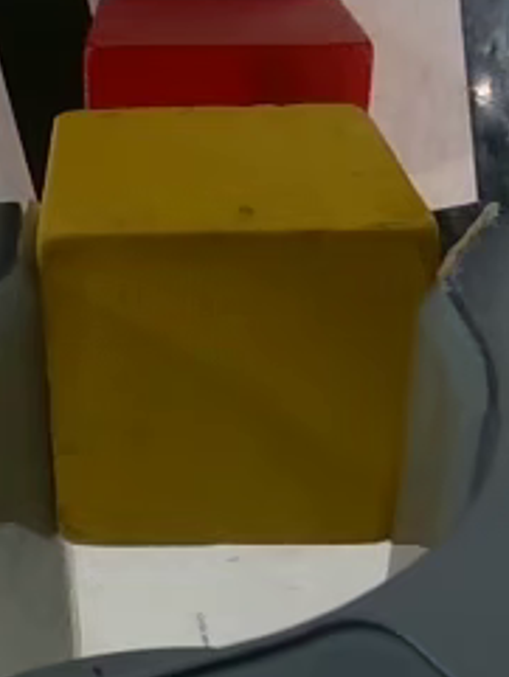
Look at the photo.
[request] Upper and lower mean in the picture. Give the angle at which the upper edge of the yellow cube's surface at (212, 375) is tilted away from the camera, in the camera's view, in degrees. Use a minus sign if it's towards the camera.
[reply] -23
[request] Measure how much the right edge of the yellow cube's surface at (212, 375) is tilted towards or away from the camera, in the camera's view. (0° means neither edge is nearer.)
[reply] Away from the camera by 3°.
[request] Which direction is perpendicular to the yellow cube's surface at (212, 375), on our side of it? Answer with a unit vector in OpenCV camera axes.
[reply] (0.08, 0.37, -0.93)
